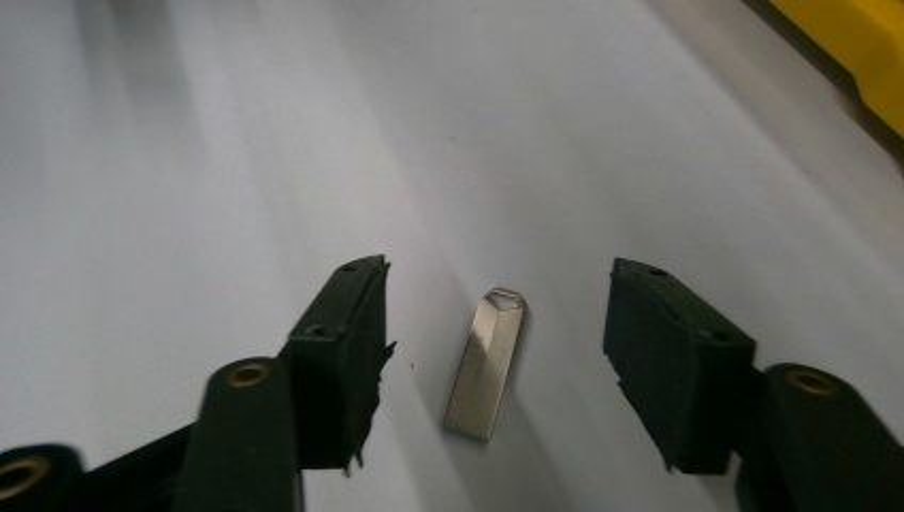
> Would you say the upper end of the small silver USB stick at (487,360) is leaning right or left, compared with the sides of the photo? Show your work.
Ends: upper (507,289); lower (466,435)
Result: Right
